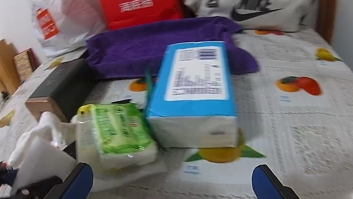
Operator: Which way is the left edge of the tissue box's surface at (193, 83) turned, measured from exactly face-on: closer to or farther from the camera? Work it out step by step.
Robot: Normal (right, down, forward): (-0.16, -0.72, -0.67)
Result: Farther from the camera.
